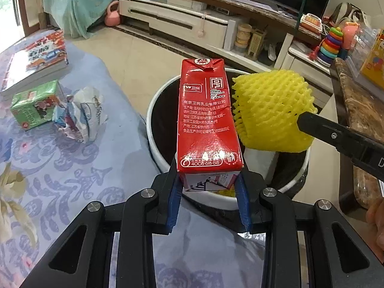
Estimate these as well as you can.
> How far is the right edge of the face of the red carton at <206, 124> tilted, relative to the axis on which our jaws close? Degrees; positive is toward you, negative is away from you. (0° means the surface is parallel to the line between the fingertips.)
-4
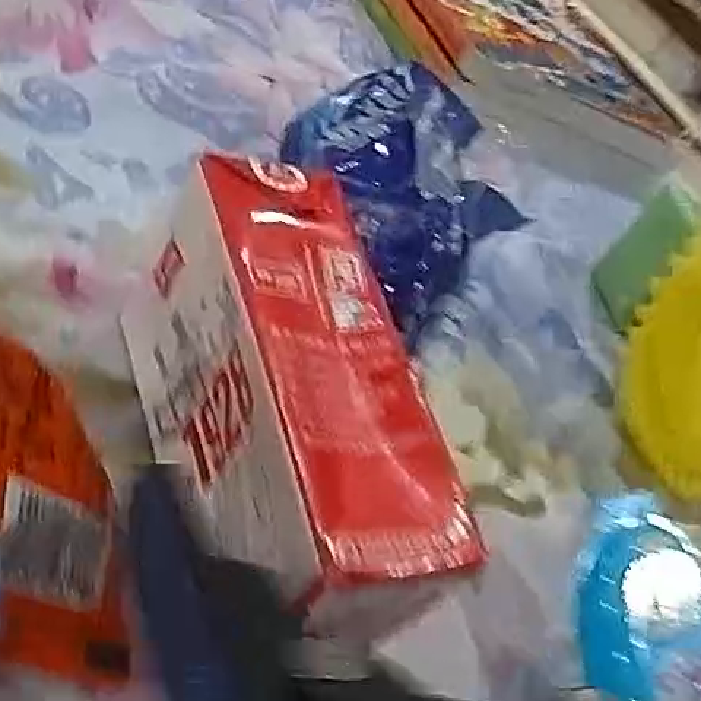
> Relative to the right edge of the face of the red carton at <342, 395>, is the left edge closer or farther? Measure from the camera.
Closer
